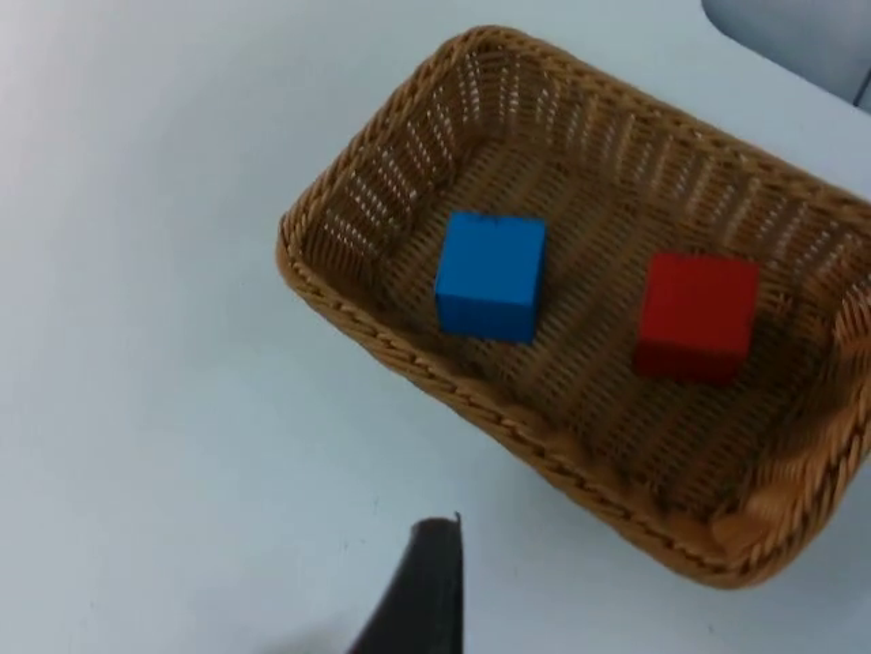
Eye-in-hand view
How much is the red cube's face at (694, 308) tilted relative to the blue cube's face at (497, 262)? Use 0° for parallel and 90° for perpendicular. 3°.
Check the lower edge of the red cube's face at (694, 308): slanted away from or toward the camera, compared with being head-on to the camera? Toward.
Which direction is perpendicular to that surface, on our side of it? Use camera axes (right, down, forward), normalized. [-0.17, -0.38, -0.91]
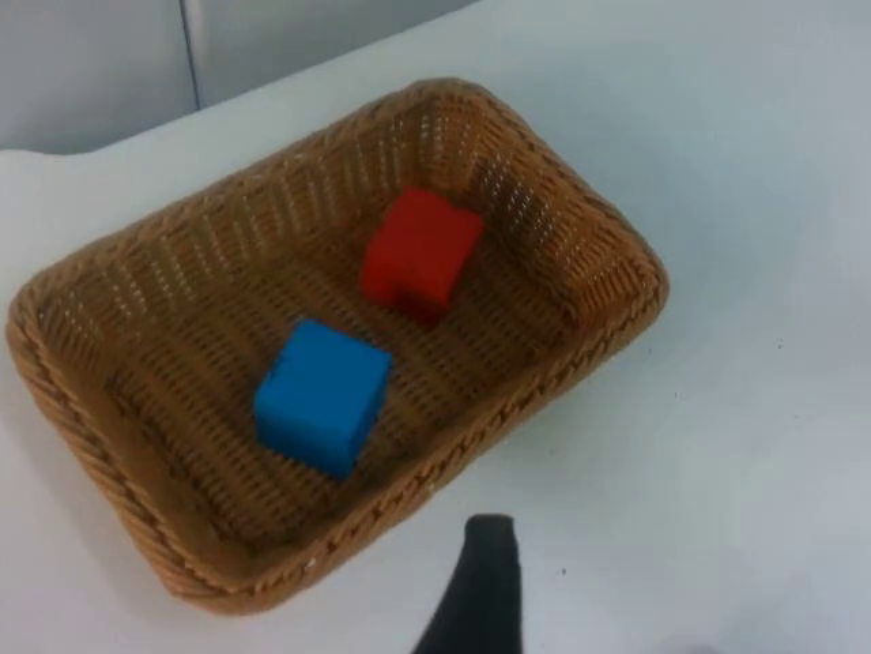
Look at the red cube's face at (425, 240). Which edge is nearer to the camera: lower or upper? Lower.
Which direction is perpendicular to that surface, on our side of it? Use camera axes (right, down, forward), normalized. [0.14, -0.47, -0.87]
